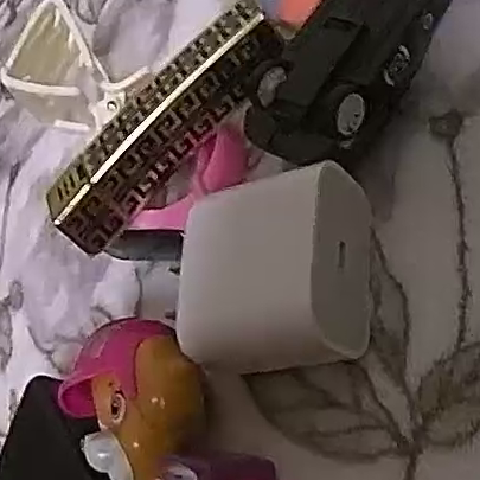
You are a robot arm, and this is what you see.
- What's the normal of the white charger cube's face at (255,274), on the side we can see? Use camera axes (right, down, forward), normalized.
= [-0.61, -0.34, -0.71]
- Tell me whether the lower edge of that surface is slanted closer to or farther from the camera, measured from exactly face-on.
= Closer
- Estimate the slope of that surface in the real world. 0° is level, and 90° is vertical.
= 1 degree
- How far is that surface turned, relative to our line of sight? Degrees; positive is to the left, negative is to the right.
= 39
